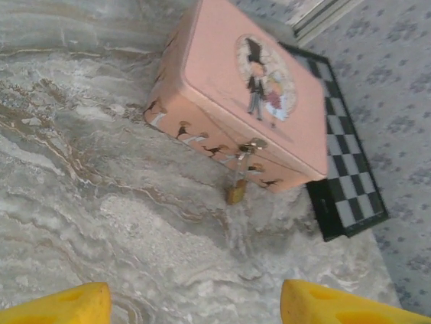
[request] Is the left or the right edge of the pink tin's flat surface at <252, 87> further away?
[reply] Right.
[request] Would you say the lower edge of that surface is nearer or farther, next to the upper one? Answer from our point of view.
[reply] Nearer.
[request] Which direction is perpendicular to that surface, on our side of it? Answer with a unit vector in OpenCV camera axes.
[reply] (0.63, -0.34, -0.70)
